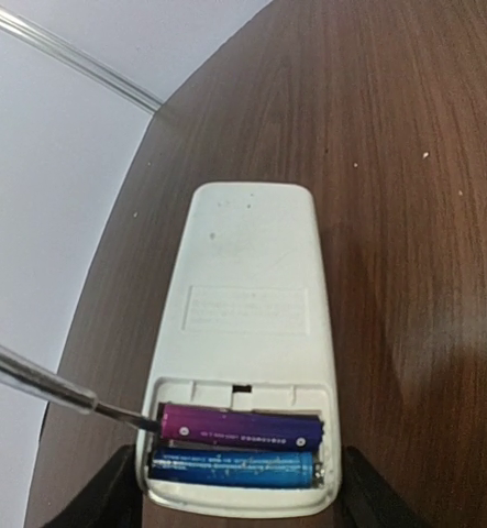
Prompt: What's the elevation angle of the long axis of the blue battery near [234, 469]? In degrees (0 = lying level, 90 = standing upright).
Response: 48 deg

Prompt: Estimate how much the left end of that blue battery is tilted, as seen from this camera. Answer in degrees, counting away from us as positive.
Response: 1

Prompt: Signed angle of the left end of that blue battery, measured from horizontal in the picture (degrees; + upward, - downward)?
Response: 3

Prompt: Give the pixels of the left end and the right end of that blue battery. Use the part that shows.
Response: [150, 461] and [318, 470]

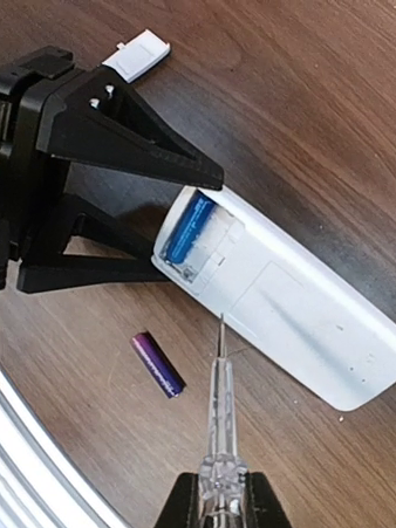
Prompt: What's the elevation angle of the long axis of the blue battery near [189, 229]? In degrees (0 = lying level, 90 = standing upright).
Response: 38 deg

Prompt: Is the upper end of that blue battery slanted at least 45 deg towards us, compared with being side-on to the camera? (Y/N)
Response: N

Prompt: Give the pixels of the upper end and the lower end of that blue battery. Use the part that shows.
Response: [207, 196] and [171, 263]

